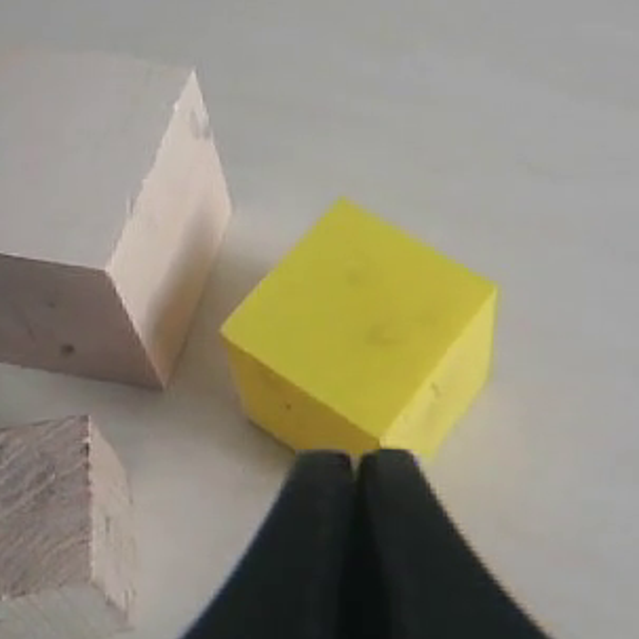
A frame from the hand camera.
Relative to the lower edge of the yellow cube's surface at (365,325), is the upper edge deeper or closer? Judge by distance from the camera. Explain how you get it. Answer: Normal (right, down, forward): x=-0.08, y=-0.49, z=-0.87
Result: Deeper
